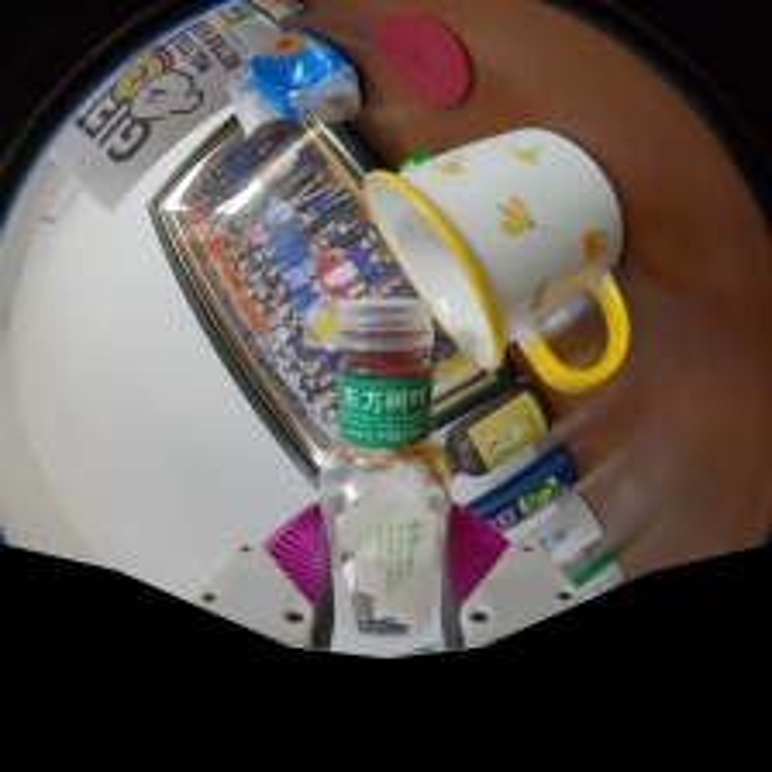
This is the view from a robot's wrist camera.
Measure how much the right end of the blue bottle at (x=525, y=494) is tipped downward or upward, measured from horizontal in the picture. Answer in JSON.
{"direction": "up", "degrees": 33}
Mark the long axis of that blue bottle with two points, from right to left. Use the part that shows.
(x=570, y=462) and (x=478, y=523)
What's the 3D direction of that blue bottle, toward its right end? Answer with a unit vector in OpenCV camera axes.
(0.84, -0.53, -0.10)
